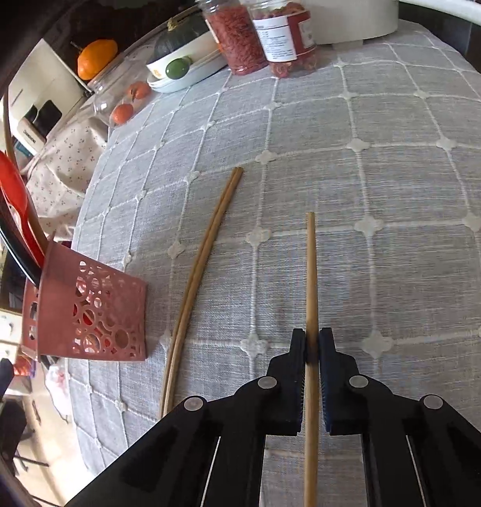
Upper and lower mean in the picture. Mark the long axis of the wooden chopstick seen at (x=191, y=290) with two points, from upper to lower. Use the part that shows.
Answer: (x=240, y=167) and (x=164, y=418)
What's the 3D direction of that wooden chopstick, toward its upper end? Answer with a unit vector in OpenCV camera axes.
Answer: [0.32, -0.93, 0.19]
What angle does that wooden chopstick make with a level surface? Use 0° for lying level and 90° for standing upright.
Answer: 1°
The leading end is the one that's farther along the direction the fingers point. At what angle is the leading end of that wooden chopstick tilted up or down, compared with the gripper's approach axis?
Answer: 63° up
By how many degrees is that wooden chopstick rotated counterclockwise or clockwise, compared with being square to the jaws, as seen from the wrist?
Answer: 17° clockwise
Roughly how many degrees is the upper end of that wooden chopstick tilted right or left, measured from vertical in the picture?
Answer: 17° right
